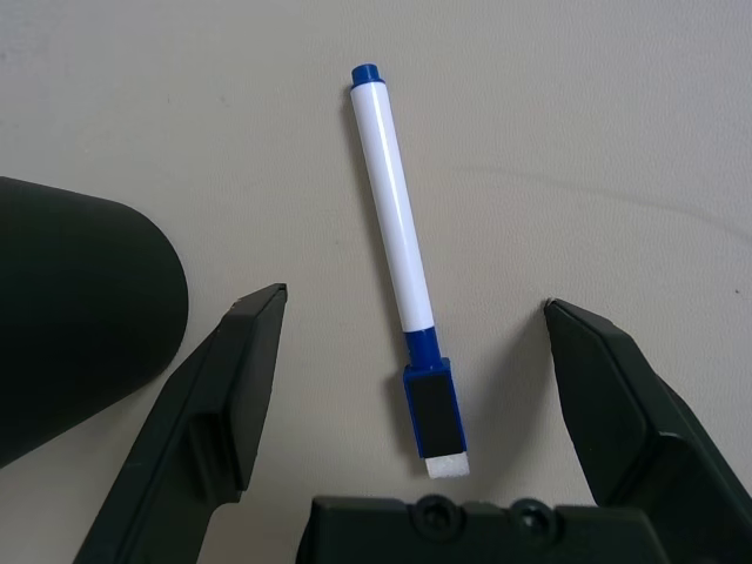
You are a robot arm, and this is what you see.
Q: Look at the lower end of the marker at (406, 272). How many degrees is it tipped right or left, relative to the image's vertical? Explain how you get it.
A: Ends: lower (448, 477); upper (363, 64)
Result: Right by 12°
